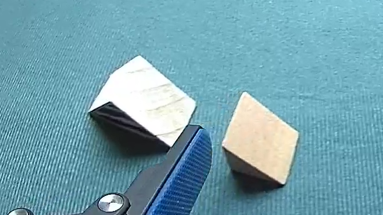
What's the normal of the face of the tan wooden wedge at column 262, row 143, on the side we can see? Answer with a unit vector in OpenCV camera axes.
[0.50, -0.19, -0.84]
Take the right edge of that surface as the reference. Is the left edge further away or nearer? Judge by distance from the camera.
nearer
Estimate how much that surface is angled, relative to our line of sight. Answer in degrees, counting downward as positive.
-10
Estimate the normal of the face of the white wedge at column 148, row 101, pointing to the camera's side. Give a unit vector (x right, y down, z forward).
[0.52, -0.17, -0.84]
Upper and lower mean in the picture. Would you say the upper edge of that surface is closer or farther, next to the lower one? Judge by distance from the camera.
farther
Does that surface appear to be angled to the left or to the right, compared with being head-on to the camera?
to the right
